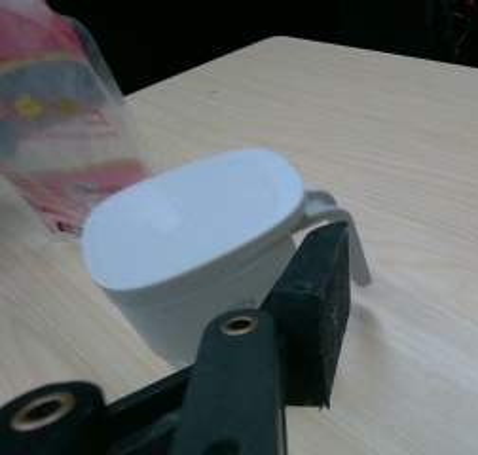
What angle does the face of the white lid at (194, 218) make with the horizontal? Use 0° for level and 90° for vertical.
3 degrees

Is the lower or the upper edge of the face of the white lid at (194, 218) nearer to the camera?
The lower edge

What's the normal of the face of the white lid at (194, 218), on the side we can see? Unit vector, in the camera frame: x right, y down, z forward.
(-0.27, -0.76, -0.59)

